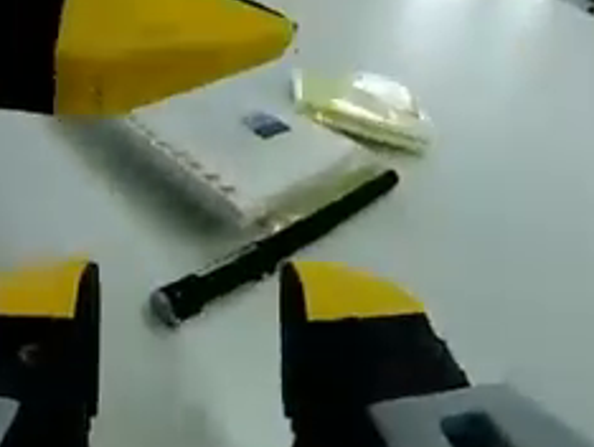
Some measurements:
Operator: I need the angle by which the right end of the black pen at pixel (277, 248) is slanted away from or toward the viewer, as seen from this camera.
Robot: Away from the viewer by 46°.
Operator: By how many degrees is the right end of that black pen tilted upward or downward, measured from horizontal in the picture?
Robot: Upward by 30°.
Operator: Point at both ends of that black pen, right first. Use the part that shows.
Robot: (396, 172) and (152, 314)
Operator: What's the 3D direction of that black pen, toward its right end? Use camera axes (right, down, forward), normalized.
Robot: [0.60, -0.35, 0.72]
